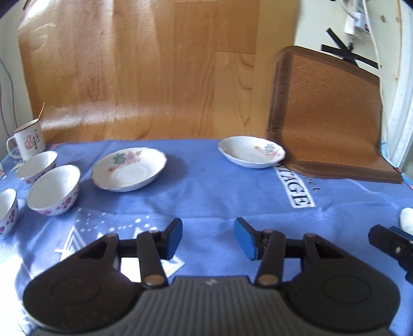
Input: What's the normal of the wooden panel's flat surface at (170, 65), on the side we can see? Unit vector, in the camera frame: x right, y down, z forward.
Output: [-0.02, 0.55, -0.83]
